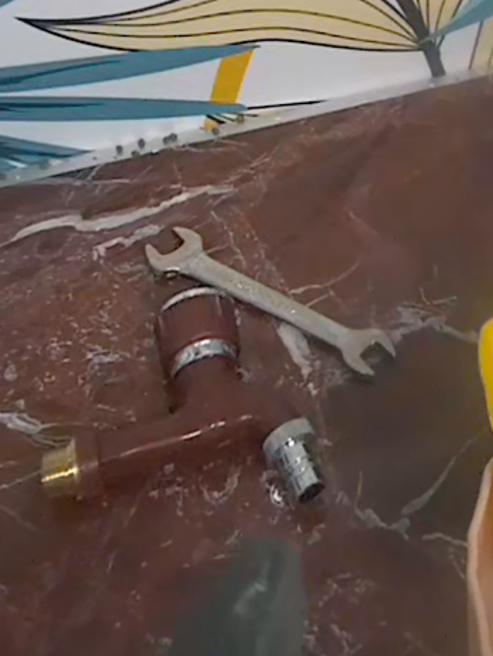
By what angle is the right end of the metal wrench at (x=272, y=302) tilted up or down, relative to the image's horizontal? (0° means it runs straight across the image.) down by 27 degrees
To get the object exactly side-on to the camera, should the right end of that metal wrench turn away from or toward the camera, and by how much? turn it away from the camera by 24 degrees
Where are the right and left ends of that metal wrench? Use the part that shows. (x=389, y=363) and (x=152, y=240)
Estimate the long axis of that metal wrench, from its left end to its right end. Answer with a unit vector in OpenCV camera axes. x=0.81, y=0.42, z=-0.41
